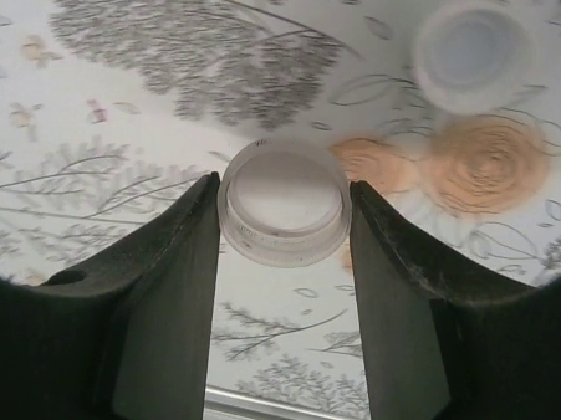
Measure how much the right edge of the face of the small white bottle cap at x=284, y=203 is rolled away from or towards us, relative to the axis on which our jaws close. towards by 5°
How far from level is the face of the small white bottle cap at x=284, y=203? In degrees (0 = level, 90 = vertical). 3°
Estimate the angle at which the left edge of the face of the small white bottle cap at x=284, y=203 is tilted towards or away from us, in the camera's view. away by 7°
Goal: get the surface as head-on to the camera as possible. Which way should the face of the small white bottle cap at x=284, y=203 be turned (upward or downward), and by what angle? turn it up by 34°
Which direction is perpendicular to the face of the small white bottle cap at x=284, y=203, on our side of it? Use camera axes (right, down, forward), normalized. x=-0.11, y=0.57, z=-0.81
